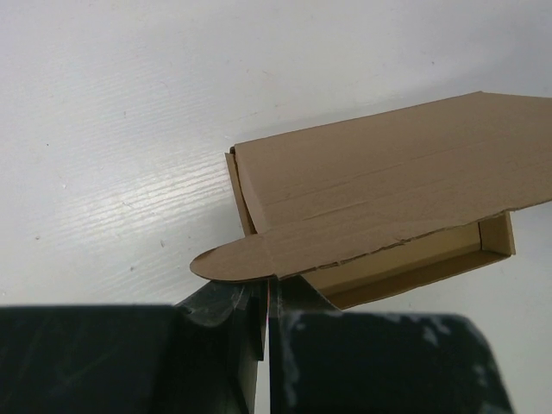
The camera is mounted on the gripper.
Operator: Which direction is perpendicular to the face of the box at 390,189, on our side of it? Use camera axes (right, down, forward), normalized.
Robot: x=-0.16, y=-0.88, z=-0.45
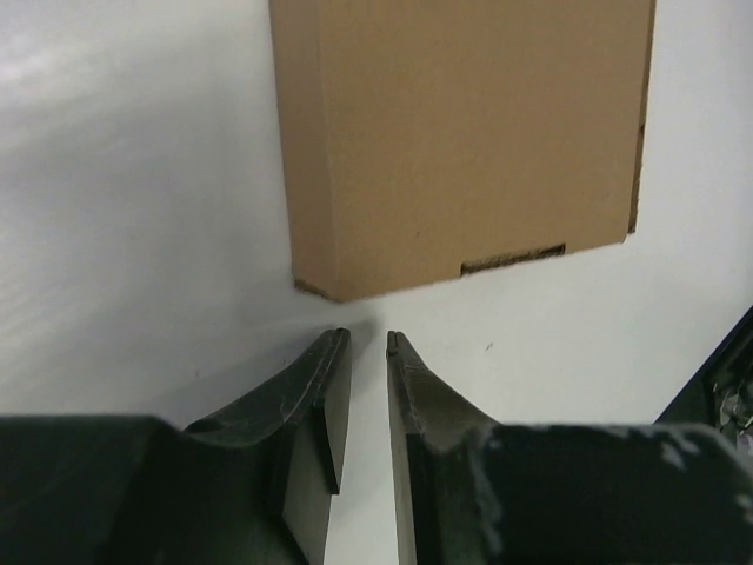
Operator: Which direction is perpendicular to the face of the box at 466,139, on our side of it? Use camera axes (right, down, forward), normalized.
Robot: x=0.54, y=0.18, z=-0.82
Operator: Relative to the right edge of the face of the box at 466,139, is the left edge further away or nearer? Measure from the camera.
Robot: nearer
